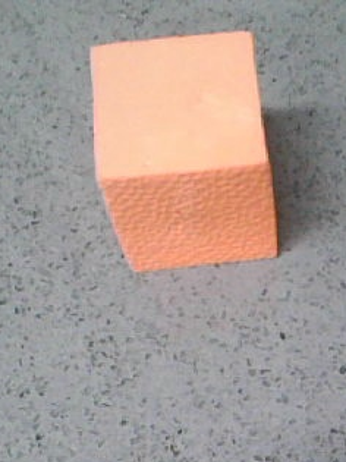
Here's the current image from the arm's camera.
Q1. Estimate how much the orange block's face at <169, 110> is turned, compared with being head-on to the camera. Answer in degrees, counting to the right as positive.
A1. -10

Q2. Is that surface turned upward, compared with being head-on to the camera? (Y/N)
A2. Y

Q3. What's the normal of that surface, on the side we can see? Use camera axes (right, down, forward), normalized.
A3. x=-0.14, y=-0.57, z=-0.81

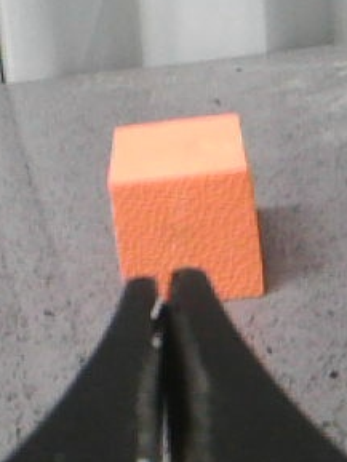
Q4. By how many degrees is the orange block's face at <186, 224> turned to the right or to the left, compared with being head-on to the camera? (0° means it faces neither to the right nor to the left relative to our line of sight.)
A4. 2 deg right.

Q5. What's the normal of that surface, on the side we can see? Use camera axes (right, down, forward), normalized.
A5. x=0.01, y=0.50, z=-0.87

